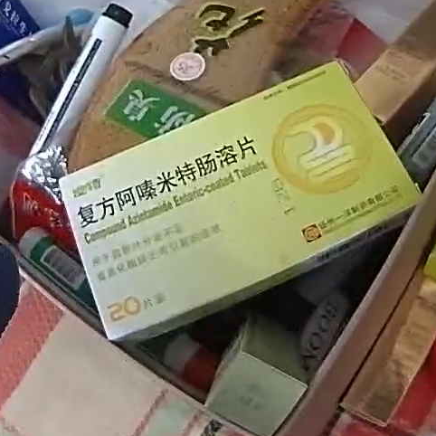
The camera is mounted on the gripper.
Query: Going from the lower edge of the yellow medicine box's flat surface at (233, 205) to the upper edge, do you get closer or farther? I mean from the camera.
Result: farther
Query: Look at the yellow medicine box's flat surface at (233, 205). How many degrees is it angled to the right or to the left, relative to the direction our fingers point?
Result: to the left by 6 degrees
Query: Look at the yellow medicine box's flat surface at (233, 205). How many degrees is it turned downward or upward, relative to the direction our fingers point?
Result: upward by 45 degrees
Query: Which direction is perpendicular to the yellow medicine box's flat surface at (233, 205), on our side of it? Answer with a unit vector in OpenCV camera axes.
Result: [-0.12, -0.26, -0.96]
